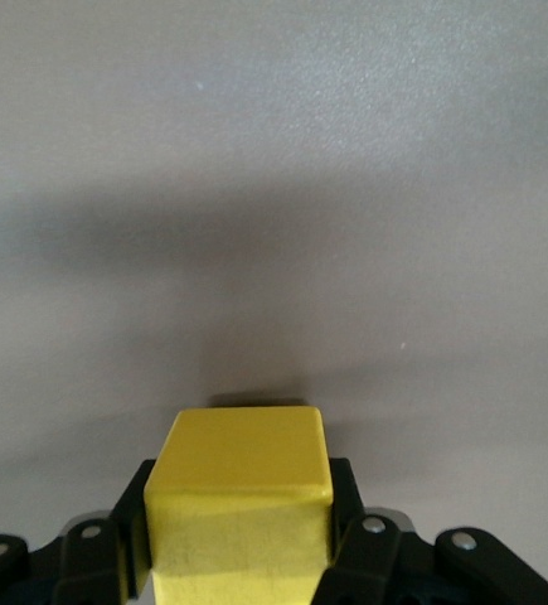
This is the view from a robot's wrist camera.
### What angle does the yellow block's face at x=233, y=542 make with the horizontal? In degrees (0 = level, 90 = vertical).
4°

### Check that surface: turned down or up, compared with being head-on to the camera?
down

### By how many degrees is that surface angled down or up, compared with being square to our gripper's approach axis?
7° down

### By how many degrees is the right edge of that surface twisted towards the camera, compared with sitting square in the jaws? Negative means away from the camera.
2

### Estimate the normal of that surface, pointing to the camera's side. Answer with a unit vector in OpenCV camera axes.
(-0.03, 0.23, -0.97)

